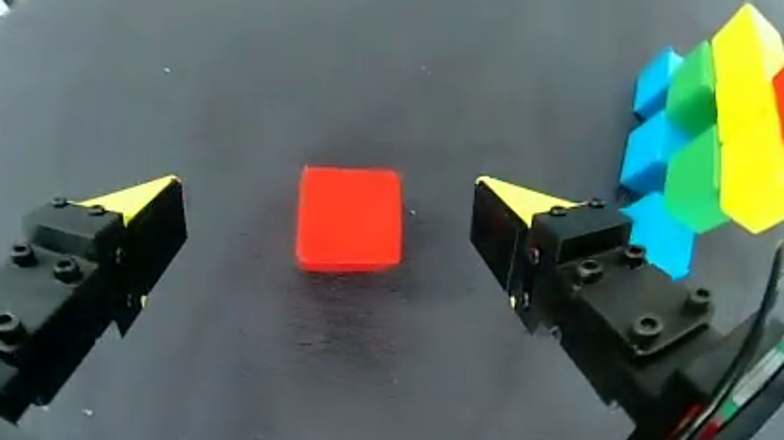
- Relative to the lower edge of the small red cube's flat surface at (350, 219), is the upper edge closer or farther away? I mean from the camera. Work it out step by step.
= Normal (right, down, forward): [0.19, -0.19, -0.96]
Result: Farther away
